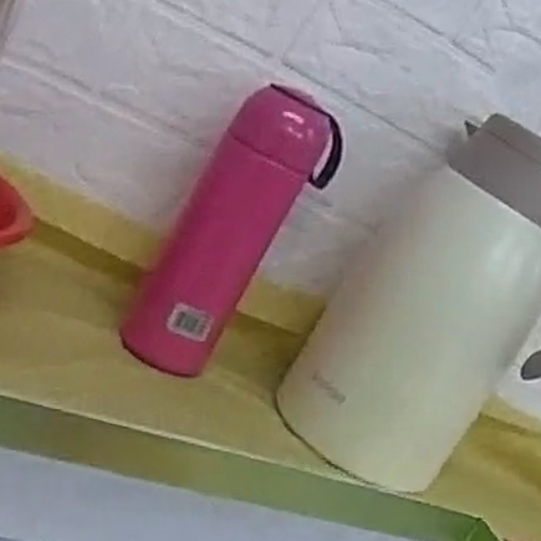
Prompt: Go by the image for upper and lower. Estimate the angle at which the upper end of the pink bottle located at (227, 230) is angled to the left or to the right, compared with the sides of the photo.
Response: 30 degrees to the right

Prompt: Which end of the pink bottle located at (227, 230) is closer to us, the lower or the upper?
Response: the upper end

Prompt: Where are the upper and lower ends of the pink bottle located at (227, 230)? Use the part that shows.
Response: (307, 97) and (153, 366)

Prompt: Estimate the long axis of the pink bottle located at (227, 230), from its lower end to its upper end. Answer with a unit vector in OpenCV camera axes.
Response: x=0.49, y=-0.86, z=-0.17

